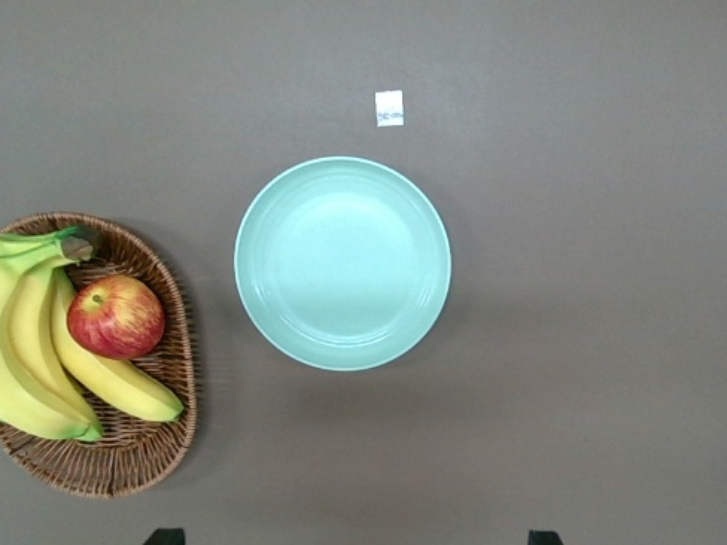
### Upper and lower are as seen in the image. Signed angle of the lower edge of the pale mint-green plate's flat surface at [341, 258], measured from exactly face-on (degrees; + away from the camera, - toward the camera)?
6

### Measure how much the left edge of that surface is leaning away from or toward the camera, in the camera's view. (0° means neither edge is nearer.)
5° away from the camera

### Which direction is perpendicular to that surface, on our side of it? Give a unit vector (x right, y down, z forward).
x=-0.05, y=0.13, z=-0.99

